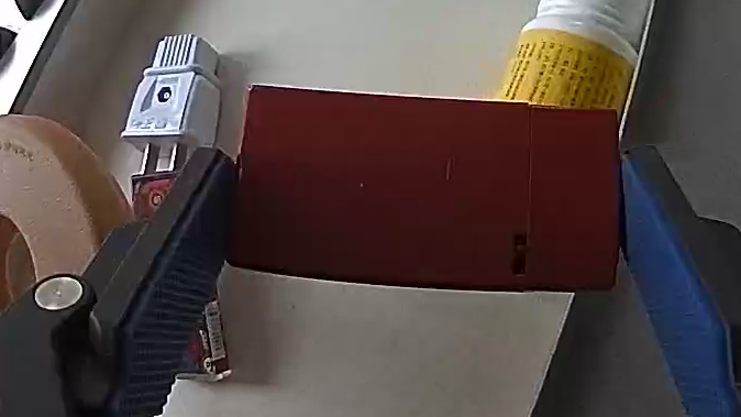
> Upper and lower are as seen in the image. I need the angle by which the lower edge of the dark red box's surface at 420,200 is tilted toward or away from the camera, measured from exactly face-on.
8 degrees toward the camera
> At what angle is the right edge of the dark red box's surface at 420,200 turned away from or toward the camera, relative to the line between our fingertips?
2 degrees toward the camera
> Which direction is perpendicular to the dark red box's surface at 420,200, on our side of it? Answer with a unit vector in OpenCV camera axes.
x=-0.10, y=-0.12, z=-0.99
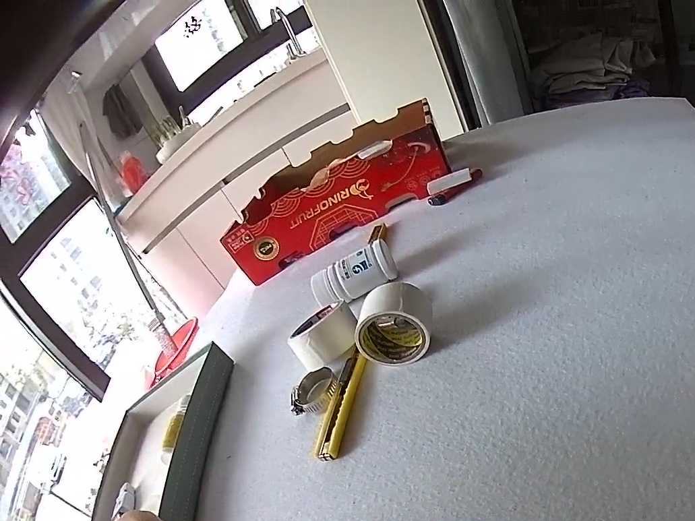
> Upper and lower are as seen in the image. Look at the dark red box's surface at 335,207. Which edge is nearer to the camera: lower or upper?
the upper edge
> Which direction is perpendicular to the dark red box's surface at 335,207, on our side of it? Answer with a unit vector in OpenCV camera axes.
x=-0.06, y=0.50, z=-0.87
